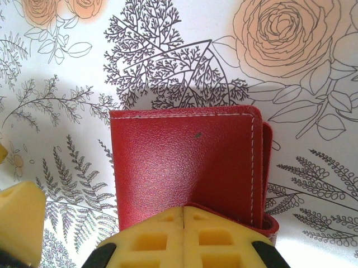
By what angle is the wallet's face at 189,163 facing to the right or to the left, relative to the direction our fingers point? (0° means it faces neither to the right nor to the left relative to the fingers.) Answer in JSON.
{"direction": "left", "degrees": 23}
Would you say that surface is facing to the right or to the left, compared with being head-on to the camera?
Left.
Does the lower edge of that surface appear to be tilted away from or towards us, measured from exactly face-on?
Away.
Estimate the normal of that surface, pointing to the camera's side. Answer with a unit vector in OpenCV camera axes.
x=-0.39, y=0.17, z=-0.91
